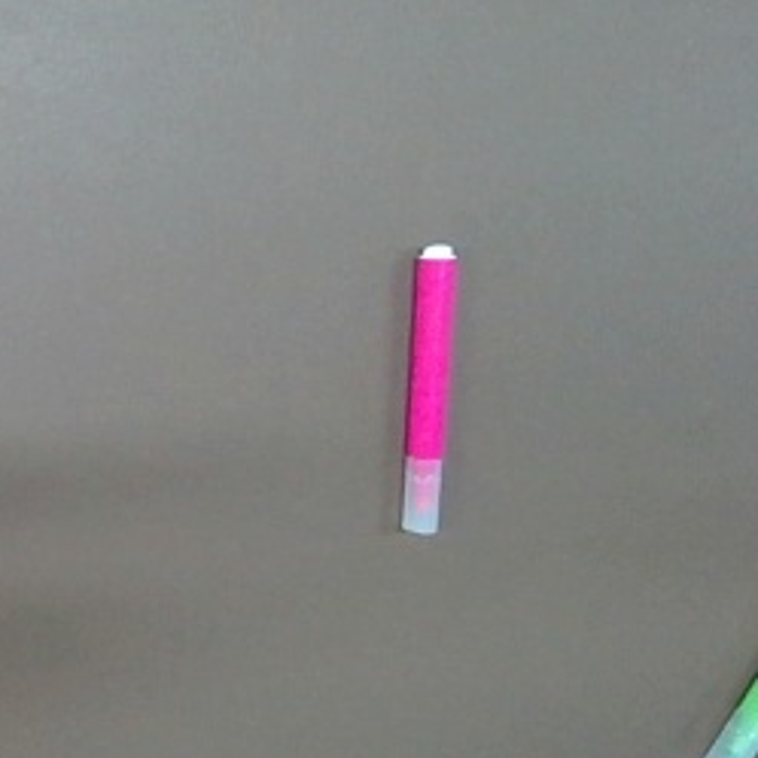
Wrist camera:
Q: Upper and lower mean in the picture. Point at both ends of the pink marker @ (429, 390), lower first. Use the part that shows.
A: (420, 534) and (438, 245)
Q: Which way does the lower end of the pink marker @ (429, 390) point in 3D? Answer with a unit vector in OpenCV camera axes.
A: [-0.04, 0.98, 0.19]
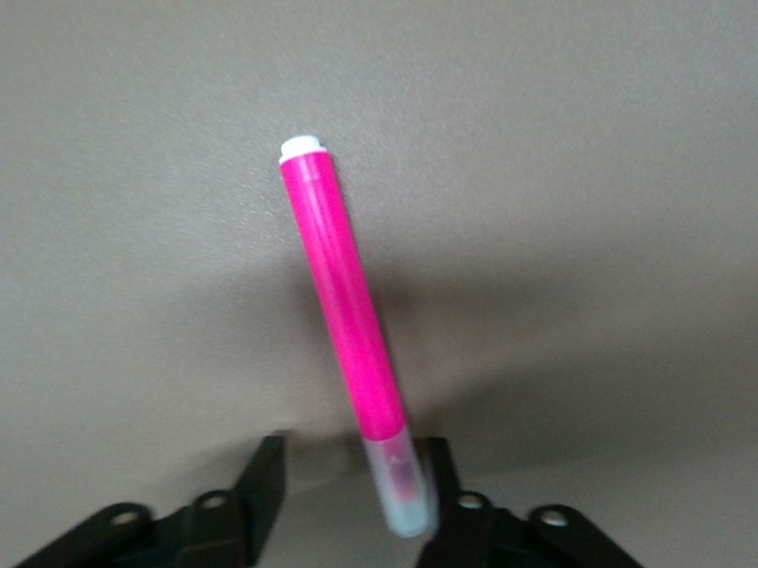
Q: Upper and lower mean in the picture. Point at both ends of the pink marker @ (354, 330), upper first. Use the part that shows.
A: (296, 137) and (415, 534)
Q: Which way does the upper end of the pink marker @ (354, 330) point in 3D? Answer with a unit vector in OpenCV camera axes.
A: [-0.27, -0.95, -0.15]
